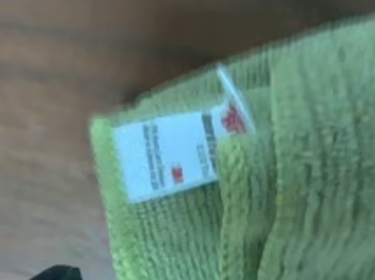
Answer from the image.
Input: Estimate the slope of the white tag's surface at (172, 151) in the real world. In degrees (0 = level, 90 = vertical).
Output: 9°
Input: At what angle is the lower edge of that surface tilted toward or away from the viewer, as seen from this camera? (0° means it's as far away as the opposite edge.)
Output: 0°
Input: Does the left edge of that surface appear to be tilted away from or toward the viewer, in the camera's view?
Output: away from the viewer
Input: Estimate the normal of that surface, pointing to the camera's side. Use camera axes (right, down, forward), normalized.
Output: x=-0.22, y=-0.03, z=-0.97
